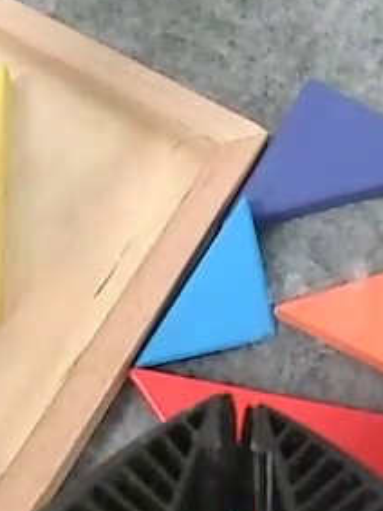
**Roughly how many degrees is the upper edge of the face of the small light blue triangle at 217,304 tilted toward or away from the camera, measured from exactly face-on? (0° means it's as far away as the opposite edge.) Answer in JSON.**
{"direction": "away", "degrees": 5}

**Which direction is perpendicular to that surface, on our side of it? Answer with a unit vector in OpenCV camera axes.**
(-0.02, -0.14, -0.99)

